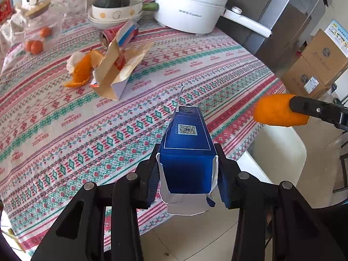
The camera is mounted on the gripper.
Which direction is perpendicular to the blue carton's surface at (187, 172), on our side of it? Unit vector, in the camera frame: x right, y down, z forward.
(-0.03, 0.28, -0.96)
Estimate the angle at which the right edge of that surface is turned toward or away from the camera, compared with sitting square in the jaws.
away from the camera by 3 deg
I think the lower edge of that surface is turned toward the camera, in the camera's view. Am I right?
no
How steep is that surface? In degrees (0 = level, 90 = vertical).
43 deg
